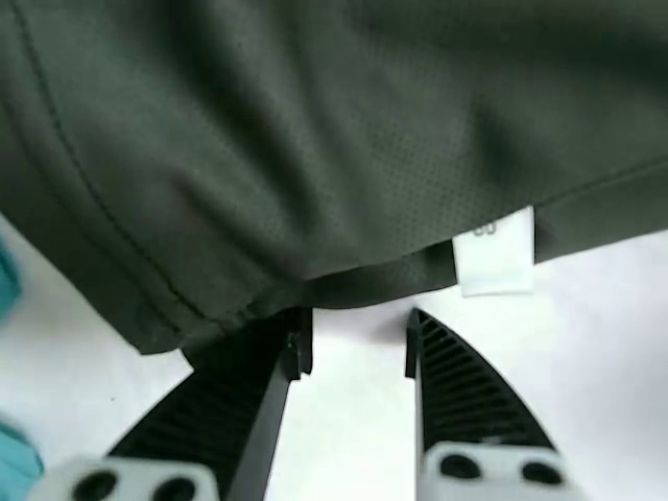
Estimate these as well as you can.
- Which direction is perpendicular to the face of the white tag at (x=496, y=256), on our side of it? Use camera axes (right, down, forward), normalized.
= x=0.01, y=0.36, z=-0.93
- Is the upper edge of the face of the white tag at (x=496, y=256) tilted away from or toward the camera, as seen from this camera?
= toward the camera
